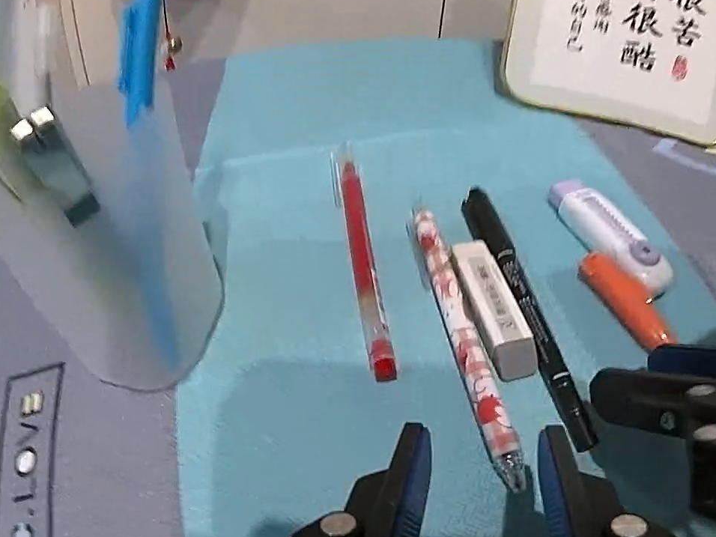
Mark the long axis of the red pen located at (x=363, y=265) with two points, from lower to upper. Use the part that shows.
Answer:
(x=387, y=381) and (x=344, y=149)
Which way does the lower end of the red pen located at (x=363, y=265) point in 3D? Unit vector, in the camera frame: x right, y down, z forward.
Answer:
(0.13, 0.71, -0.69)
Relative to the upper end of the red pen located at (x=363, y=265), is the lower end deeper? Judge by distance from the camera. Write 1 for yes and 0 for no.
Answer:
0
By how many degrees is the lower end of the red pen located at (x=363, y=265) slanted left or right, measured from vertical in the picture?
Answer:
11 deg right.
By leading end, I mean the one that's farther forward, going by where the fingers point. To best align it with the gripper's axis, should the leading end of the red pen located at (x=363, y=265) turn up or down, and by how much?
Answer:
Turn it 40 deg down.
